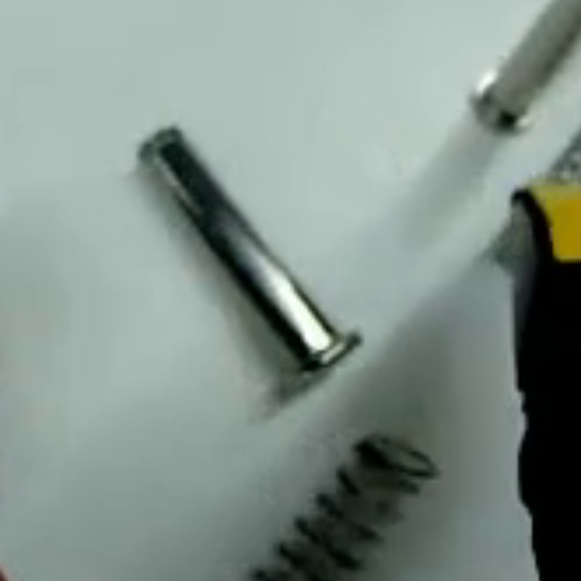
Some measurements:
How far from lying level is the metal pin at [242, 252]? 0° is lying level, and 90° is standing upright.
1 degree
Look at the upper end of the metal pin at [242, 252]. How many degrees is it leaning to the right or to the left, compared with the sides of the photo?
left by 38 degrees
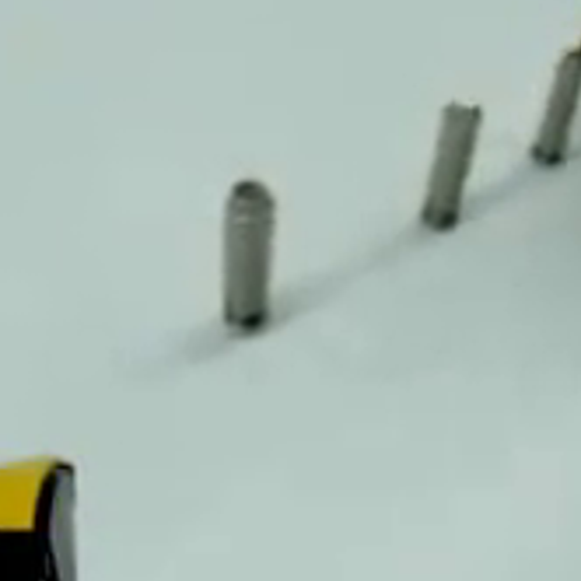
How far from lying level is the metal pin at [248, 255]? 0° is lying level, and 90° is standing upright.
89 degrees
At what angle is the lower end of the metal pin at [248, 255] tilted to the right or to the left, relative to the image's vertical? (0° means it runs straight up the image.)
left by 2 degrees
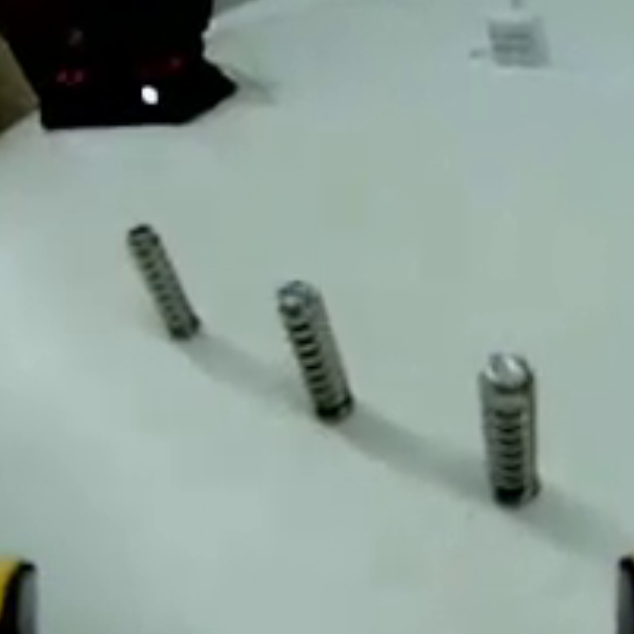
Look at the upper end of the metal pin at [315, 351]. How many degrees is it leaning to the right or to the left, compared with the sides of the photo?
left by 19 degrees
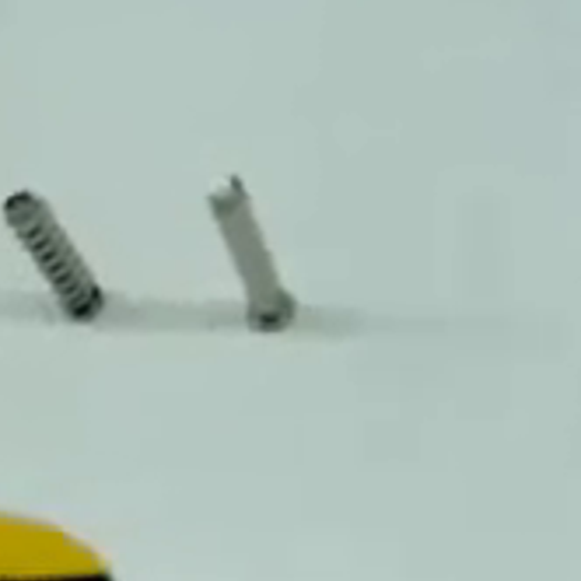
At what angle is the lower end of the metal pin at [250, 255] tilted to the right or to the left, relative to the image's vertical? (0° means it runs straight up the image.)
right by 21 degrees
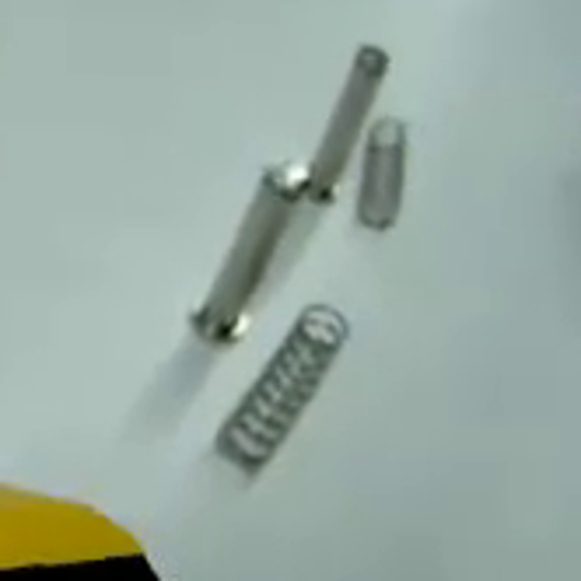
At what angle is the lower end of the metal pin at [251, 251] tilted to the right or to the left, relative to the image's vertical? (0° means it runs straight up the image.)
left by 25 degrees
